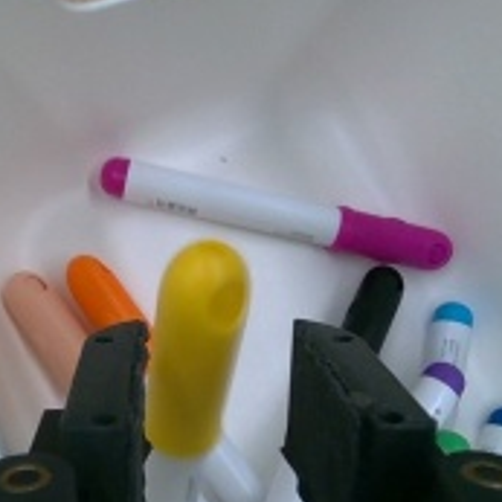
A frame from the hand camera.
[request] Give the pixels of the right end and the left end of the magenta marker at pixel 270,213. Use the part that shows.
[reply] 452,253 and 100,176
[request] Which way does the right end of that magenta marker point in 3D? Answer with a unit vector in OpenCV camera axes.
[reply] (0.96, 0.21, 0.19)
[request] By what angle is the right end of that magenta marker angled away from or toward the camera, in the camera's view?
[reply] away from the camera by 13°
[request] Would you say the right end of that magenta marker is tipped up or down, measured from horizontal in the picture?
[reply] down
